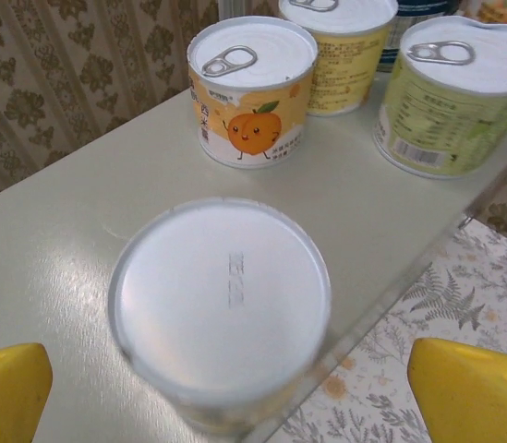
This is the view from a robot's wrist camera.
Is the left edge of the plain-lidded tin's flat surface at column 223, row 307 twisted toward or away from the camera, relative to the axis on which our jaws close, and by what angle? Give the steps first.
Normal (right, down, forward): (0.01, -0.57, -0.82)
Line between the fingertips: (1.00, -0.02, 0.08)
Result: 3° away from the camera
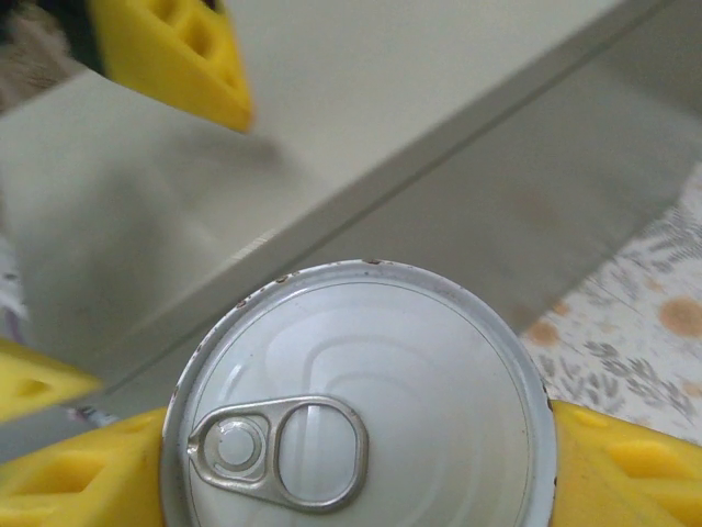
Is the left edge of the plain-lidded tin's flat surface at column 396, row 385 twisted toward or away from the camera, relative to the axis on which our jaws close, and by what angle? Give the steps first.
Normal (right, down, forward): (-0.05, -0.18, -0.98)
Line between the fingertips: (1.00, -0.02, -0.01)
Result: 2° away from the camera
